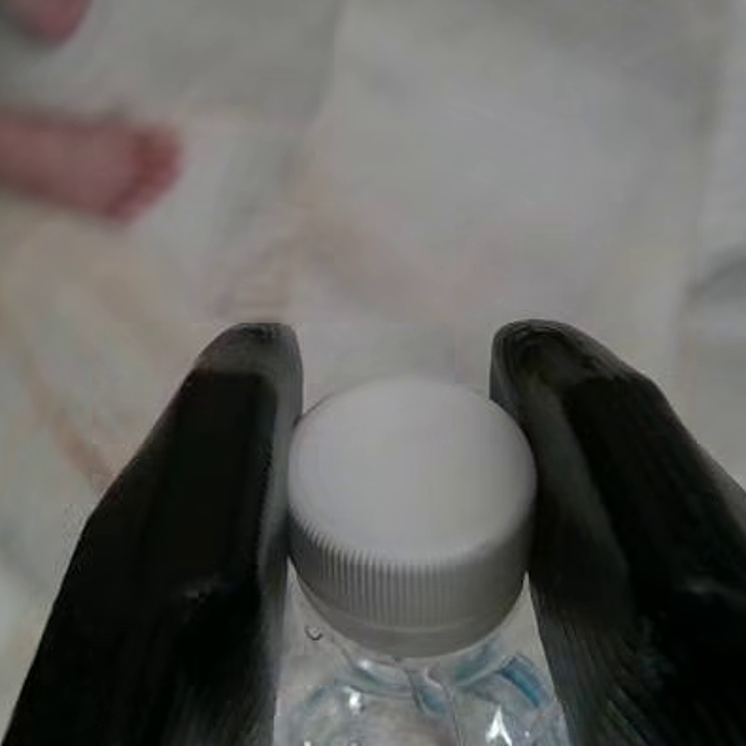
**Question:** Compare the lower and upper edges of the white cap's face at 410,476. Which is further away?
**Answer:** upper

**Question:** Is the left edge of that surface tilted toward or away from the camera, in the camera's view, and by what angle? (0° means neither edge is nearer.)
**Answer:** away by 1 degree

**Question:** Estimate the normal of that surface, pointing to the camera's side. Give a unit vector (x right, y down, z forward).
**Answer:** [-0.05, -0.74, -0.67]

